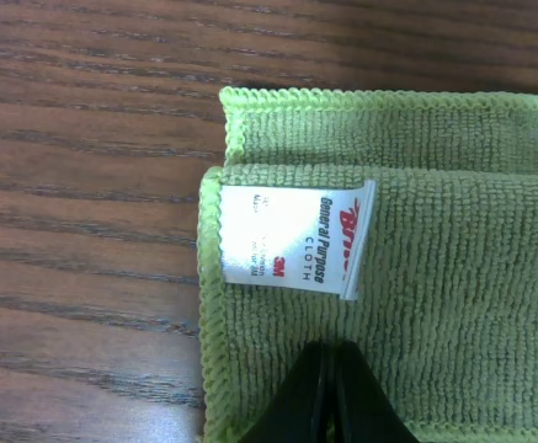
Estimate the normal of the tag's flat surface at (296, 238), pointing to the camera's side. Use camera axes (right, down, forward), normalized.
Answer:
[-0.23, 0.17, -0.96]
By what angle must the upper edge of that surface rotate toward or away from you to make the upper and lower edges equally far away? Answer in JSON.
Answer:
{"turn": "away", "degrees": 12}
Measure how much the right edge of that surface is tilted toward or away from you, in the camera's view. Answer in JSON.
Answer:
{"direction": "toward", "degrees": 10}
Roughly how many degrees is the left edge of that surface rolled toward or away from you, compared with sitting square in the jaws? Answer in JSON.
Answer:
{"direction": "away", "degrees": 5}
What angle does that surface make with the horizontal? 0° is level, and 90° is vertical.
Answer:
16 deg.
